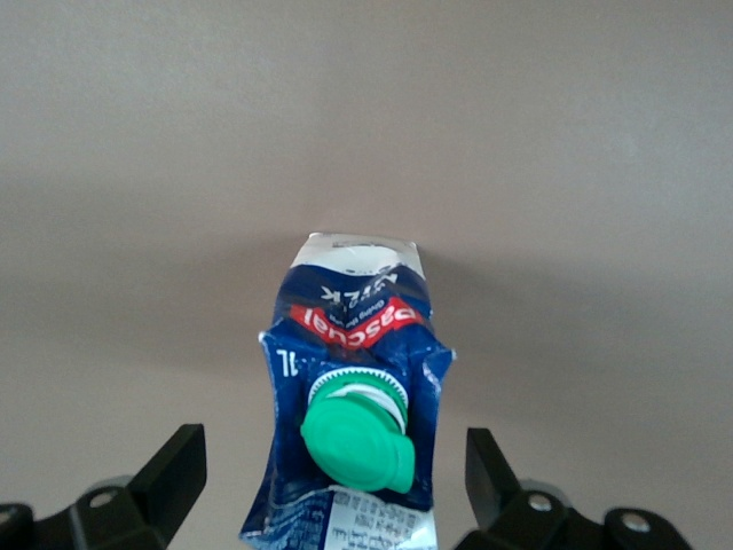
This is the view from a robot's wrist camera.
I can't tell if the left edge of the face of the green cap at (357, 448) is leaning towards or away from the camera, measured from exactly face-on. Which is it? away
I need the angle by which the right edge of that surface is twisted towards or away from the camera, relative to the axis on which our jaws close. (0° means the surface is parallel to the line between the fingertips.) 14° towards
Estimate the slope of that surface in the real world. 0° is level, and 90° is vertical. 13°
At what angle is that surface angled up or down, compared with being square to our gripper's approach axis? 7° down
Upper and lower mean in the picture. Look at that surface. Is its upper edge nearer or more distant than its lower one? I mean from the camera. nearer
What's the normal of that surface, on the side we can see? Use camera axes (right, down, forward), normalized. x=-0.24, y=0.22, z=-0.95
